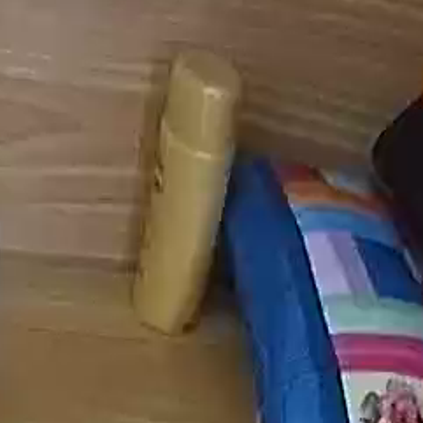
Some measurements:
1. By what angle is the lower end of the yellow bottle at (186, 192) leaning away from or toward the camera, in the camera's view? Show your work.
Ends: lower (160, 331); upper (206, 52)
Axis, upper to lower (right, down, forward): x=-0.18, y=0.89, z=0.43
Result: 25° away from the camera
